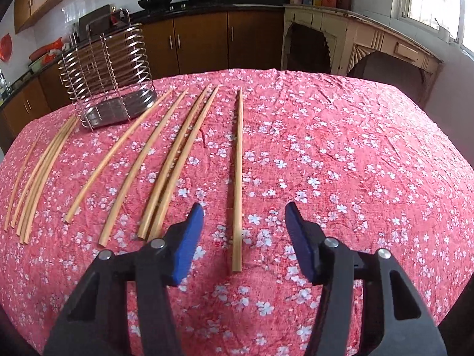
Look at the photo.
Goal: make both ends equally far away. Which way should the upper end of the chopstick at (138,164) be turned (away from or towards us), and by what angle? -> turn it towards us by 40°
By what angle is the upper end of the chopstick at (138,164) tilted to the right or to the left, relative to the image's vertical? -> right by 29°
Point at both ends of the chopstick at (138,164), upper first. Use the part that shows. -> (187,89) and (101,245)
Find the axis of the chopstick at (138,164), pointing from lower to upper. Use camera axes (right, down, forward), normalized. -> (0.11, -0.78, 0.61)
